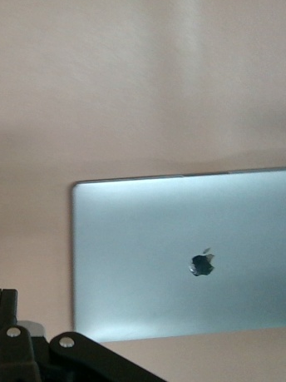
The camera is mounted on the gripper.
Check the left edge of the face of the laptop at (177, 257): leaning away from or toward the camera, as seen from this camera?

toward the camera

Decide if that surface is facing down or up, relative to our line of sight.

down

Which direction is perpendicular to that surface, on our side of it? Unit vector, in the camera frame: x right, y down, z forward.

[0.38, 0.28, -0.88]

